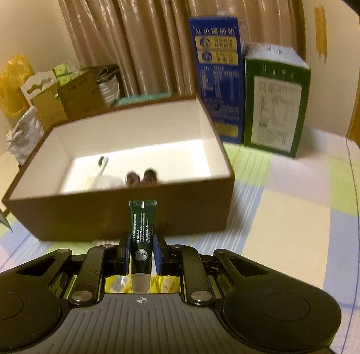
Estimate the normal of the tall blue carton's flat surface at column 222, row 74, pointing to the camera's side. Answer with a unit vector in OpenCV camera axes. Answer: [-0.40, 0.67, -0.63]
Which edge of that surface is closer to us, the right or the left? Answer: The right edge.
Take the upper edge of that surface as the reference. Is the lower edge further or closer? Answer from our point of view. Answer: Further.
